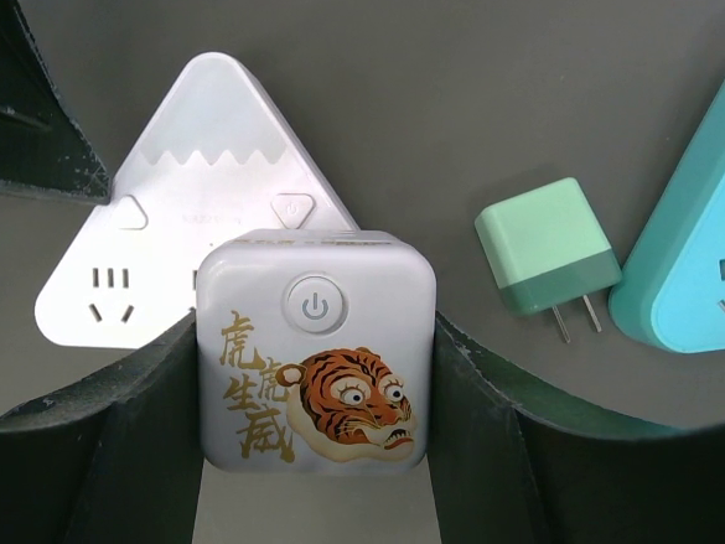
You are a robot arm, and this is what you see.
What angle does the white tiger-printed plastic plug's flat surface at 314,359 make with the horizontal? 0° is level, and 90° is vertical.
10°
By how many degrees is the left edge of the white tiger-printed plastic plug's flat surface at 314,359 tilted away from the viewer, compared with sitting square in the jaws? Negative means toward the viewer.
0
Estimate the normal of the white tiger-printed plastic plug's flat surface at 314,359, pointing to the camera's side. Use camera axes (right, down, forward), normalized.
x=0.07, y=0.06, z=-1.00
